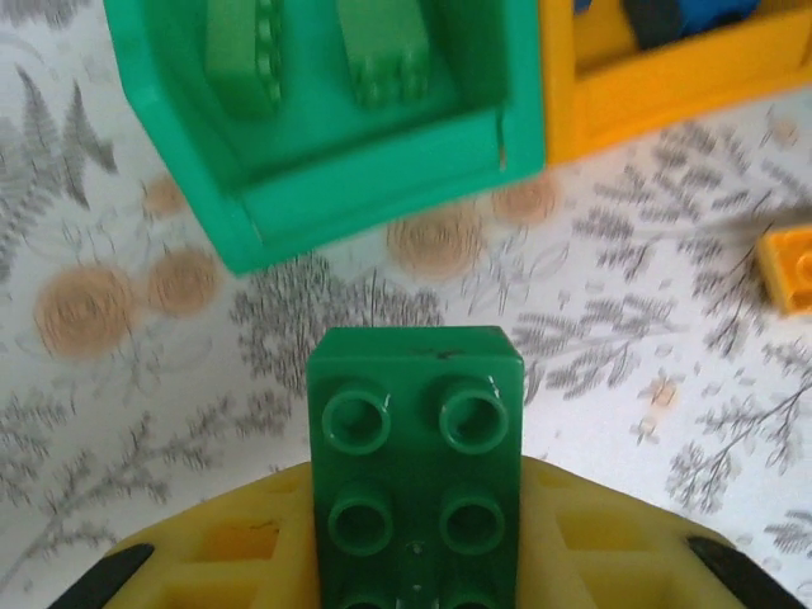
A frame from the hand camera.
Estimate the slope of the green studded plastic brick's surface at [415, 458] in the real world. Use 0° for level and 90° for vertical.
20°.

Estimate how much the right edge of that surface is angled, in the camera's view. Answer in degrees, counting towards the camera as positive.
1

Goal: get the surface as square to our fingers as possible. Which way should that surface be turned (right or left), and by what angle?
Turn it right by 1°.

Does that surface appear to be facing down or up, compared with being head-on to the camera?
Down.

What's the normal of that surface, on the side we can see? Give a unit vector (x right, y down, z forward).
(-0.04, 0.15, -0.99)

